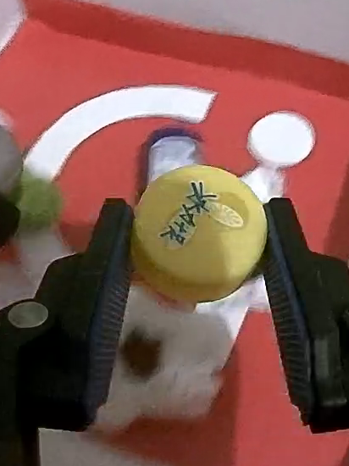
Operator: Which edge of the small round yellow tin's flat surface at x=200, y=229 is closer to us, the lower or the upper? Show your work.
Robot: Normal (right, down, forward): [-0.06, -0.27, -0.96]
Result: lower
